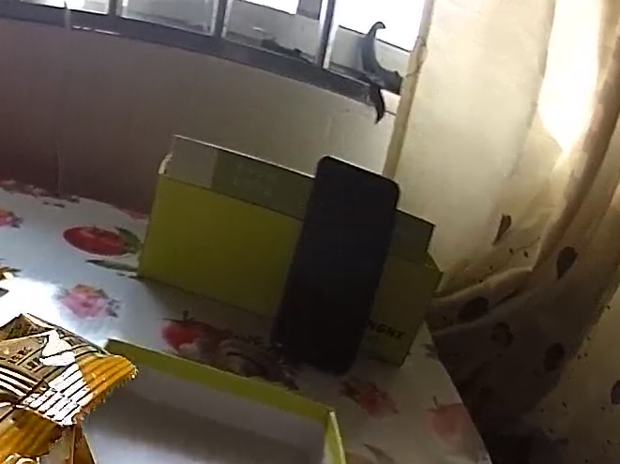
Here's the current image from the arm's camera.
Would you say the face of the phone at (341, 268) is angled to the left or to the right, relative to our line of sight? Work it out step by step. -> Normal (right, down, forward): x=0.14, y=-0.04, z=-0.99
Result: Right.
